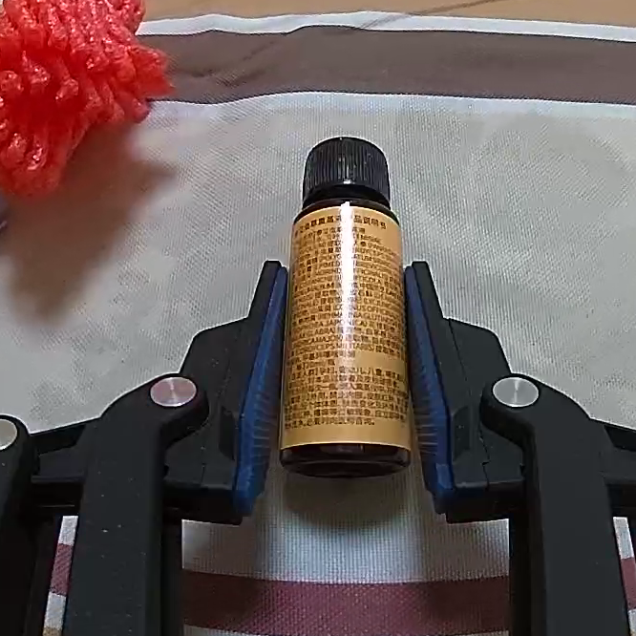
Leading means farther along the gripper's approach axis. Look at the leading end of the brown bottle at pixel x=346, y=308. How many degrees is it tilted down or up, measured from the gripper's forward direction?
Up by 33°.
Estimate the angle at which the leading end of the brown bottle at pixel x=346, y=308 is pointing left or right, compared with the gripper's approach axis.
Right by 1°.
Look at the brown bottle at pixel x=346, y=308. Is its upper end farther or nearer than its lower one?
Farther.
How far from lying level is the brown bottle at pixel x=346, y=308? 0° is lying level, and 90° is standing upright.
2°.
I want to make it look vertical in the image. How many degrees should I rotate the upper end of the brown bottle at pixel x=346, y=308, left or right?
Turn it left by 1°.
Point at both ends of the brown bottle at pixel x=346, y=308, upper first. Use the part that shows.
x=349, y=137 and x=344, y=477
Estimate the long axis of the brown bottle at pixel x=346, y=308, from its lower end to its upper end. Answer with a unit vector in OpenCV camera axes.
x=0.04, y=-0.91, z=0.41
